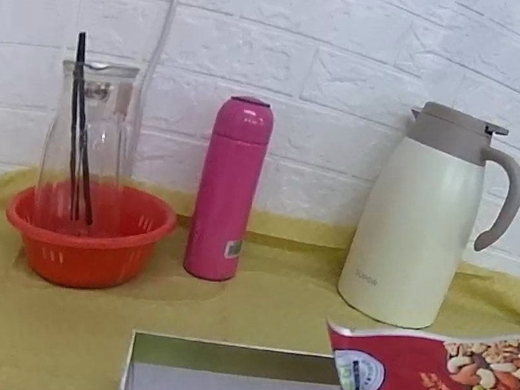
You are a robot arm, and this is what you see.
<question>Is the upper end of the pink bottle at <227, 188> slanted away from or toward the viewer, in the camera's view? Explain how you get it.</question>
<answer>Ends: upper <251, 97>; lower <208, 280>
Axis, lower to upper (right, down, forward): (0.23, -0.95, -0.21)
Result: toward</answer>
